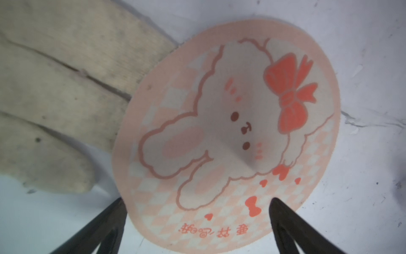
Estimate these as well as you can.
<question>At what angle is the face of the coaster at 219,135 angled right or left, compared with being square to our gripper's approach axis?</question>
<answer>15 degrees right</answer>
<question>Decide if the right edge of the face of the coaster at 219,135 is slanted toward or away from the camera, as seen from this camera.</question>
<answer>away</answer>
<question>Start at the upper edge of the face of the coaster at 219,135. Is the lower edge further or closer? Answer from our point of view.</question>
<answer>further</answer>
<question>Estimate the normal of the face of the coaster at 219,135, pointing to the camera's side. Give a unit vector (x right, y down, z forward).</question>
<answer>[0.28, 0.35, -0.89]</answer>
